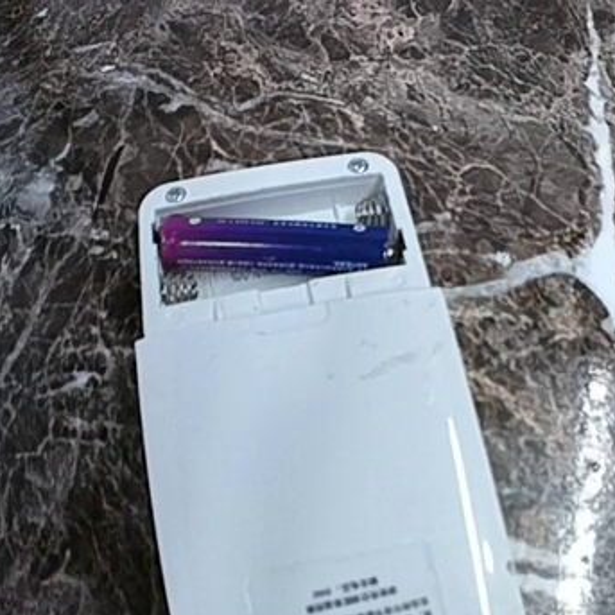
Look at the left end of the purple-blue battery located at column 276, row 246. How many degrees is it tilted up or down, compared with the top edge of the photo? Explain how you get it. Ends: left column 159, row 242; right column 393, row 254
Result: up by 3 degrees
